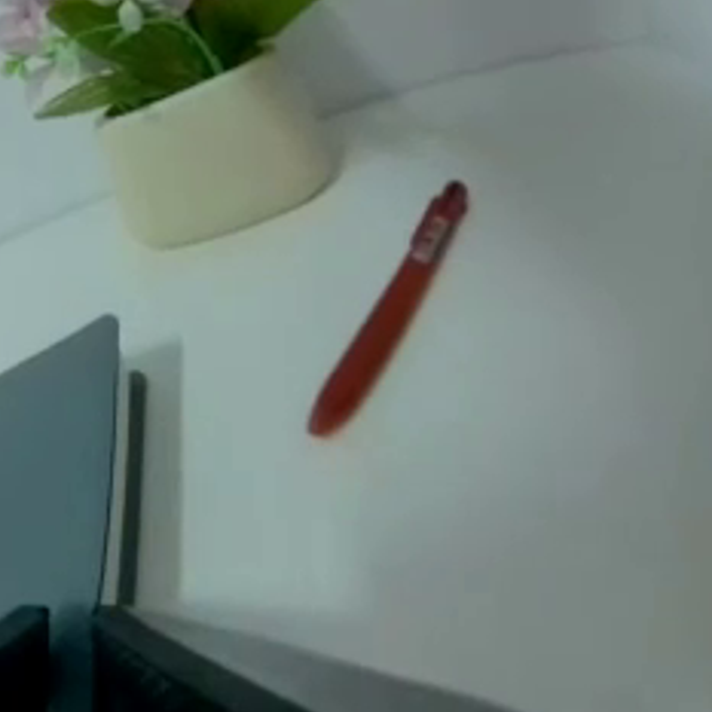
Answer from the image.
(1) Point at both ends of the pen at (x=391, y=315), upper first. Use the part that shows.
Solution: (x=459, y=181) and (x=317, y=437)
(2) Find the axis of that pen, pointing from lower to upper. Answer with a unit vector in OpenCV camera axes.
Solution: x=0.41, y=-0.67, z=0.61
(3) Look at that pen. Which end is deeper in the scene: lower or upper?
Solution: the upper end
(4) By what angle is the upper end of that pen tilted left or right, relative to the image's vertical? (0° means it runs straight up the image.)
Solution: 29° right
